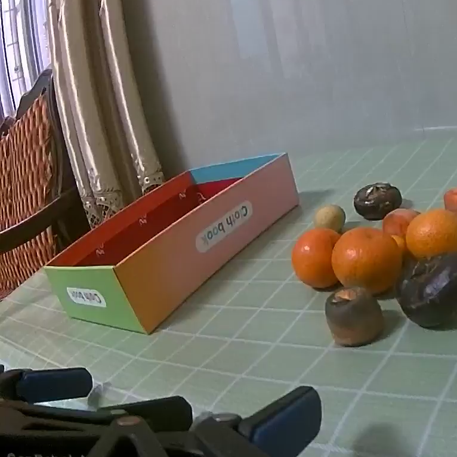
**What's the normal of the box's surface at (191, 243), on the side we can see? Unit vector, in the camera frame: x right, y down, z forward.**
[0.70, -0.01, -0.71]

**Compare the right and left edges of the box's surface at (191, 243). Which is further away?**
The right edge

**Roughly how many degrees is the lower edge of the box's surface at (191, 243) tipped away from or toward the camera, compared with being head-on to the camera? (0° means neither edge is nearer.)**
0°

